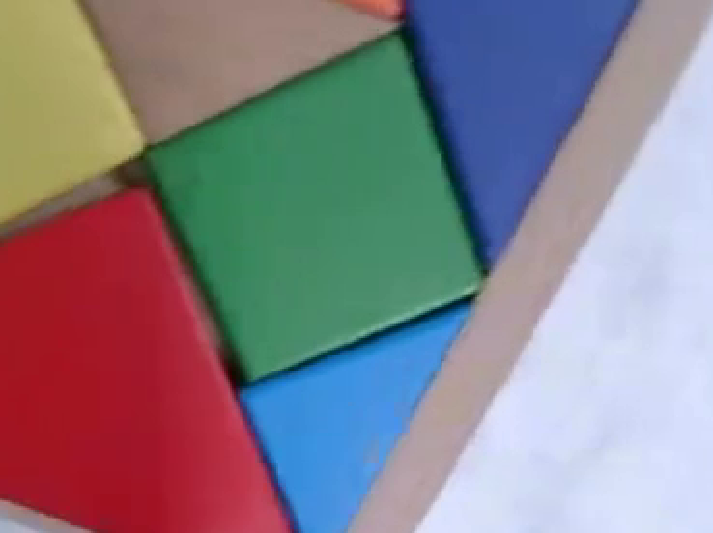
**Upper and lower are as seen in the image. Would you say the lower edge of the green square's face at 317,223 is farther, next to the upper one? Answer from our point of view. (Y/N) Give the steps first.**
Normal (right, down, forward): [0.15, 0.19, -0.97]
Result: Y

